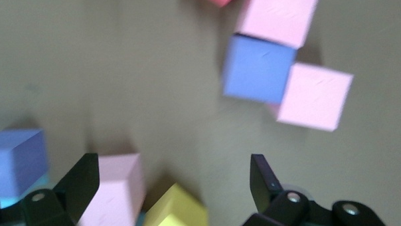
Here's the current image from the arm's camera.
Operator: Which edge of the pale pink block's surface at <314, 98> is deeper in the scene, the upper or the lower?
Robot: Lower.
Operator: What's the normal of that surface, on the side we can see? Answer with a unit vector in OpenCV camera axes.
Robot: [-0.01, 0.33, -0.94]
